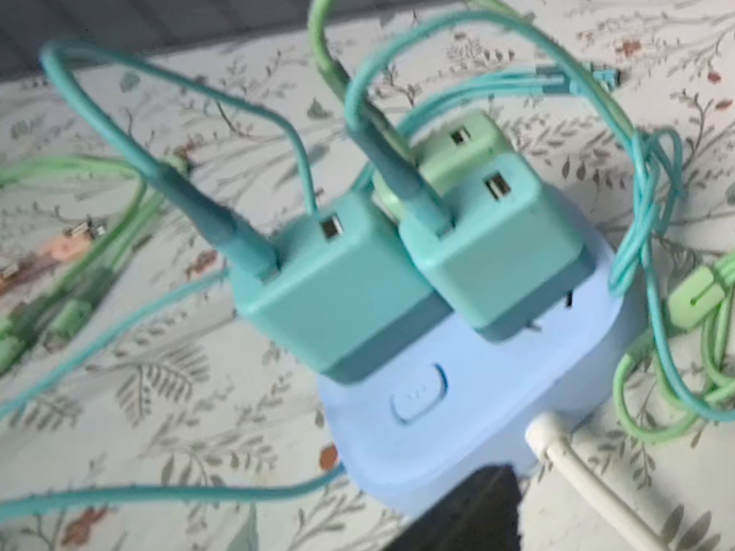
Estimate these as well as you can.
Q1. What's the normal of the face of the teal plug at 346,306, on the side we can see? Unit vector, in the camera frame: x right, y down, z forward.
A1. (0.22, 0.56, -0.80)

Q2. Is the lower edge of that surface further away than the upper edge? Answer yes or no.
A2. yes

